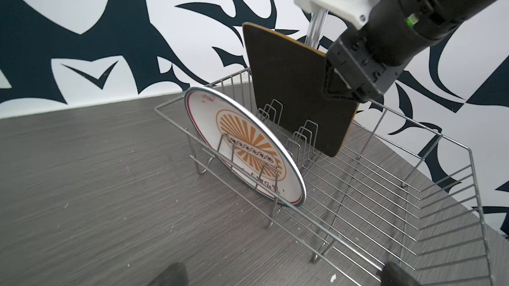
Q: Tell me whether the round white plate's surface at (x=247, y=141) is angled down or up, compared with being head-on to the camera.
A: Down
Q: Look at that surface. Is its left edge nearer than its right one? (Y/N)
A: N
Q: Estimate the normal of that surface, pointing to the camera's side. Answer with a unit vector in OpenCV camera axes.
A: x=-0.62, y=0.67, z=-0.41
